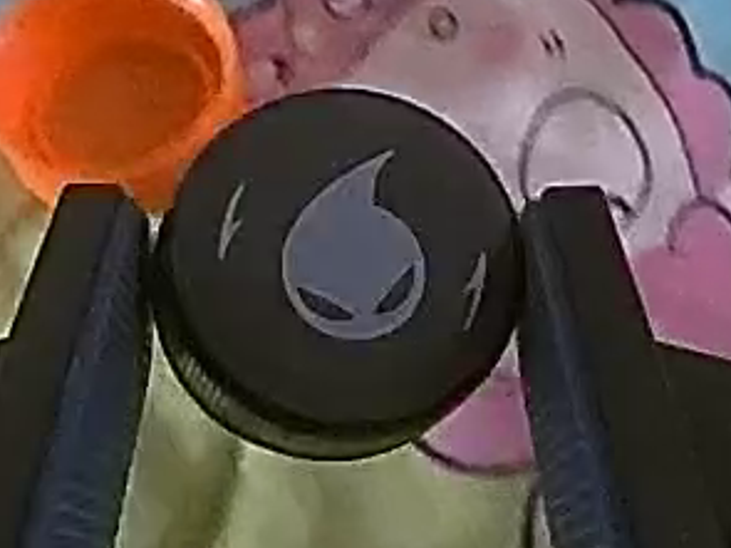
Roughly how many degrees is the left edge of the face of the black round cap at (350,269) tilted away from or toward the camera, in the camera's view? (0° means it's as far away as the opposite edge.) Toward by 2 deg
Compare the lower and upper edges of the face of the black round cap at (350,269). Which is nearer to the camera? Lower
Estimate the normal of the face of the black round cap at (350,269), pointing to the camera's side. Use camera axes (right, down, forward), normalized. (0.04, -0.21, -0.98)
